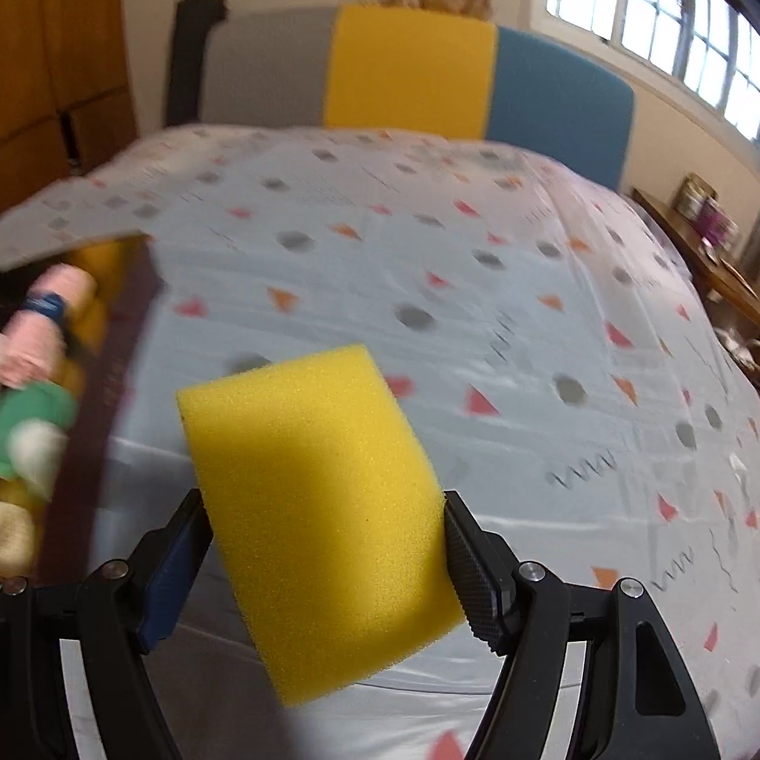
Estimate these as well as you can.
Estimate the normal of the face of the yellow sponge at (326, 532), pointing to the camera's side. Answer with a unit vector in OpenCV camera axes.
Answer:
(0.24, -0.56, -0.79)
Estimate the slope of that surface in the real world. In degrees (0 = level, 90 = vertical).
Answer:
6 degrees
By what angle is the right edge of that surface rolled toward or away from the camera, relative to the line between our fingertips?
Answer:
6 degrees away from the camera
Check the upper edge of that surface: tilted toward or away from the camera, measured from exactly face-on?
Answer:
away from the camera
